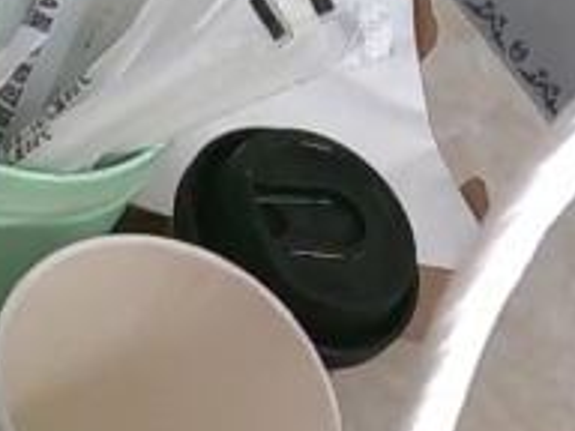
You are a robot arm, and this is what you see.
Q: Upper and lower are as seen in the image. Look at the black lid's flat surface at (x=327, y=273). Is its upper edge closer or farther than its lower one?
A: farther
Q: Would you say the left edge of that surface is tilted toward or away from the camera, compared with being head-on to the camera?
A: toward
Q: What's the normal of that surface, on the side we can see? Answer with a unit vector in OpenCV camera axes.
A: [0.49, -0.56, -0.67]
